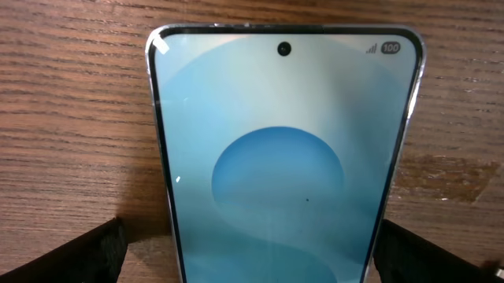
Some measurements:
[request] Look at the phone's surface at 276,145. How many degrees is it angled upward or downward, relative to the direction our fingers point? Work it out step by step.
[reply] Normal (right, down, forward): (0.00, 0.37, -0.93)
Fingers: (0.01, -0.44, 0.90)
Result: 4 degrees up.
